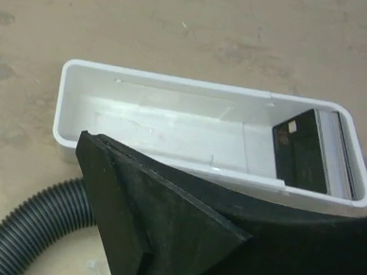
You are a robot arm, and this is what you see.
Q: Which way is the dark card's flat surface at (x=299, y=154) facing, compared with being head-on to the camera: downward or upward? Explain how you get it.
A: Normal (right, down, forward): (-0.83, -0.29, -0.48)
Result: Upward
